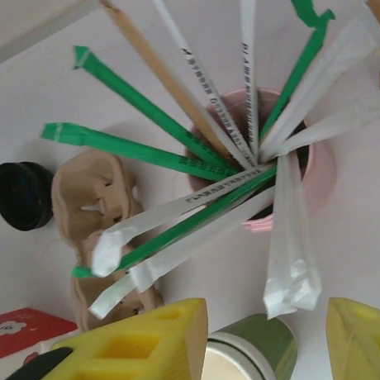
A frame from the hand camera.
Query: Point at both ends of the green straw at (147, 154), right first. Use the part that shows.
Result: (233, 178) and (43, 125)
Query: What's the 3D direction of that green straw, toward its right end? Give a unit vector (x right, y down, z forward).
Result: x=0.90, y=0.22, z=0.37
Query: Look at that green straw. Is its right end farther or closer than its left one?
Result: farther
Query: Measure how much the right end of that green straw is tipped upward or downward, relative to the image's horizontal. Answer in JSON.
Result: {"direction": "down", "degrees": 16}
